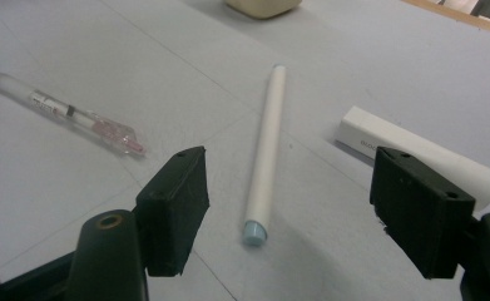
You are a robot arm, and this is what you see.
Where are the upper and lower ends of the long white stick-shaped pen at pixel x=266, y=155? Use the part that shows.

x=279, y=65 and x=252, y=246

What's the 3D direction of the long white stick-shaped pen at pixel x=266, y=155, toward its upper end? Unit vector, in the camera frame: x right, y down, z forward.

x=0.17, y=-0.74, z=0.65

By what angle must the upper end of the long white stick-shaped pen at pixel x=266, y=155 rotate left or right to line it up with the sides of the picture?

Turn it left by 9°

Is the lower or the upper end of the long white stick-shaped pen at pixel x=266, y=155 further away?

Upper

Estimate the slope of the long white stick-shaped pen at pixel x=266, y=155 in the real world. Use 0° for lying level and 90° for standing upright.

1°

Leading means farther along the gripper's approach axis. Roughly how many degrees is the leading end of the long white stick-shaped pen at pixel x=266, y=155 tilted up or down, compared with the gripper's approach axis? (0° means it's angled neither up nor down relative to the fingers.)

Up by 31°

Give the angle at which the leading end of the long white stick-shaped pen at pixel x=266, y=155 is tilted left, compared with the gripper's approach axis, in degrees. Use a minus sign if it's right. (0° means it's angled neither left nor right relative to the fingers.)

-8

